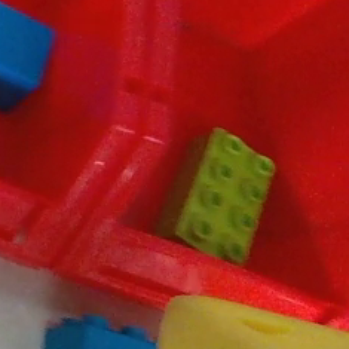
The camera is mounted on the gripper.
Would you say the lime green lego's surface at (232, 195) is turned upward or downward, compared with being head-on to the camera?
Upward
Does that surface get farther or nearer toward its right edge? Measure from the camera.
Farther
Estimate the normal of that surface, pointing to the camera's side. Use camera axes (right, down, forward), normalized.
x=0.60, y=-0.31, z=-0.74
